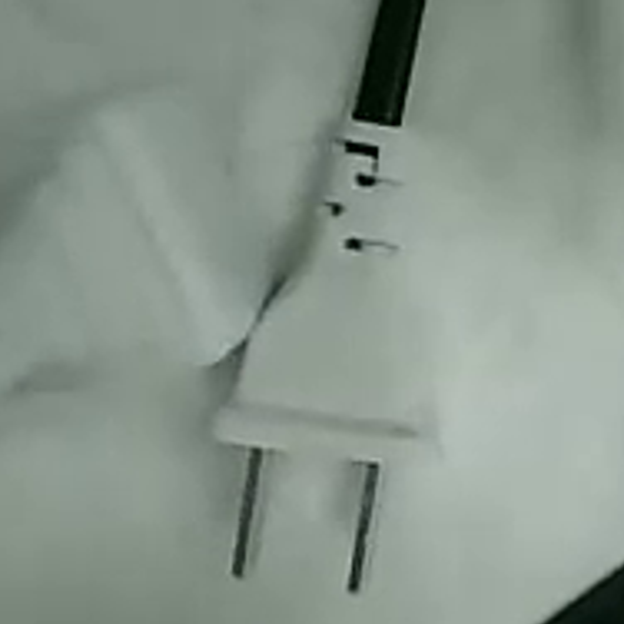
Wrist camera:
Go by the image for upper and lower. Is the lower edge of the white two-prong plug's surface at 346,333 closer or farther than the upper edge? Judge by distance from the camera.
farther
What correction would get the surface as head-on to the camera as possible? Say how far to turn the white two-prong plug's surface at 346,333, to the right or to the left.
turn it to the right by 16 degrees
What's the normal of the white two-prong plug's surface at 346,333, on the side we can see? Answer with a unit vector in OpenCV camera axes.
[-0.29, 0.12, -0.95]
